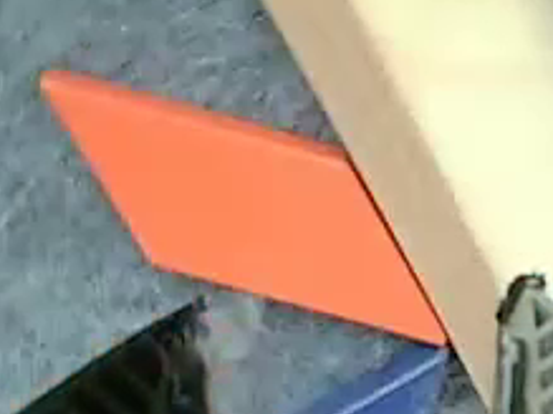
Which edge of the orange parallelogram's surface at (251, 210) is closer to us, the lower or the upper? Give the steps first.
Normal (right, down, forward): x=-0.06, y=0.32, z=-0.94
Result: upper

